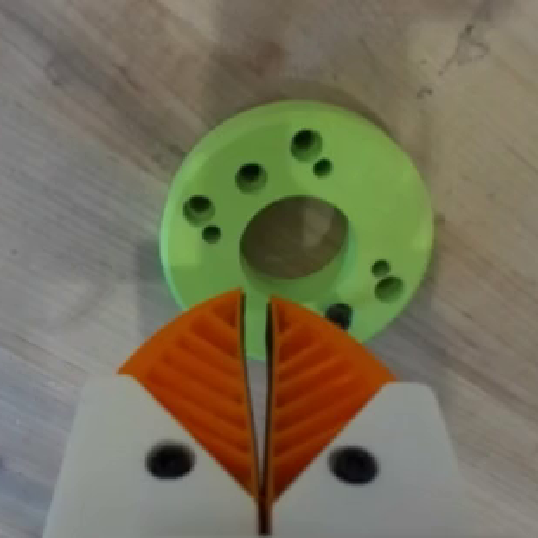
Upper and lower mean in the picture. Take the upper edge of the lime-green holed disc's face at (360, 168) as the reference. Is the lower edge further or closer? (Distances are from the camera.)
further

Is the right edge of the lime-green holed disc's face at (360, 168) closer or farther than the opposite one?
farther

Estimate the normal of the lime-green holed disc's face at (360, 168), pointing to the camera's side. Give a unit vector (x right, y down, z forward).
x=0.09, y=0.43, z=-0.90

